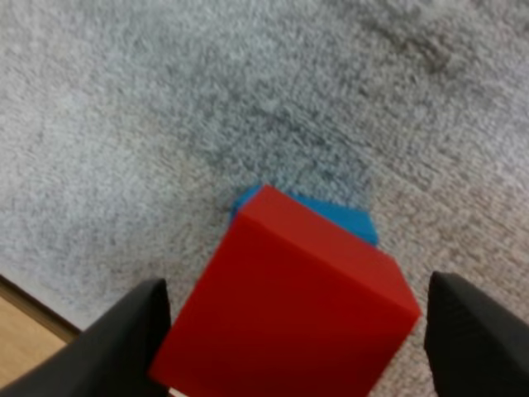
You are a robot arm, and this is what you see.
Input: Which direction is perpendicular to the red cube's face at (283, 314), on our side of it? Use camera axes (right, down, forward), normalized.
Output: (-0.05, 0.12, -0.99)
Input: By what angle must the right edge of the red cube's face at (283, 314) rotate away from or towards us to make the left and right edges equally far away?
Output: turn it away from us by 1°
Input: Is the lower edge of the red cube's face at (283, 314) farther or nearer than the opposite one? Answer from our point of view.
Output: farther
